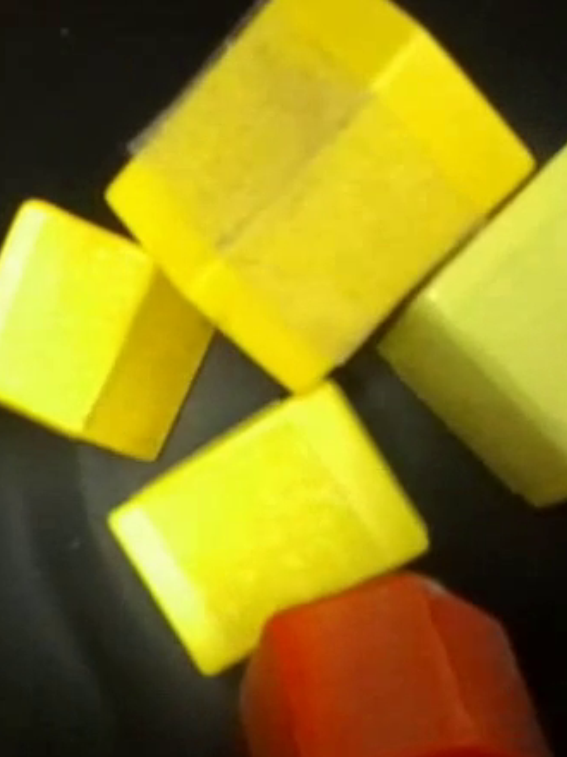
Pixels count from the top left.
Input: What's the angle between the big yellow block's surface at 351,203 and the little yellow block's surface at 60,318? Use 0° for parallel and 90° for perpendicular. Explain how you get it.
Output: Normal (right, down, forward): (0.18, 0.13, -0.98)
Other normal: (0.03, 0.04, -1.00)
Result: 10 degrees.
